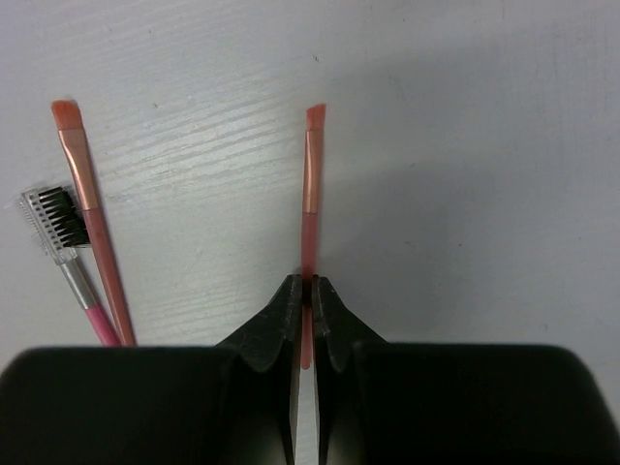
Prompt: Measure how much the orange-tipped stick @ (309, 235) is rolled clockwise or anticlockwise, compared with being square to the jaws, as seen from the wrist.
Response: 3° clockwise

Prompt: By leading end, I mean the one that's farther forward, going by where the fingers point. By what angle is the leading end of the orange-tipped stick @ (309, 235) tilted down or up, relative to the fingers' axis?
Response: 54° up

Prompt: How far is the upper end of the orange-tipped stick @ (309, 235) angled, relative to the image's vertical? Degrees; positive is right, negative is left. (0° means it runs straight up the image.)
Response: 2

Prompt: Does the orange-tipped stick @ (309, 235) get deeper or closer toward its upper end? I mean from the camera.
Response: closer

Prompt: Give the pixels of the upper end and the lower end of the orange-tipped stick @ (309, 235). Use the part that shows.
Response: (315, 103) and (304, 368)

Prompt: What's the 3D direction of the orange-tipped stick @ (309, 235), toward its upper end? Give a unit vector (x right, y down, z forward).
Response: [0.04, -0.97, -0.23]

